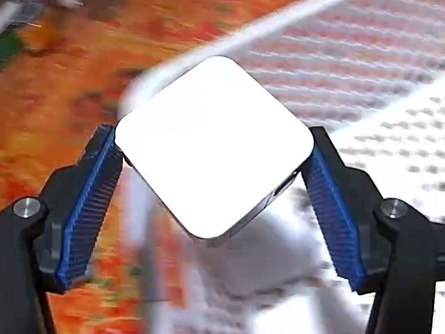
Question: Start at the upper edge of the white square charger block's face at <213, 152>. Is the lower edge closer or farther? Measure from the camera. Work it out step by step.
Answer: Normal (right, down, forward): [-0.08, -0.32, -0.94]
Result: closer

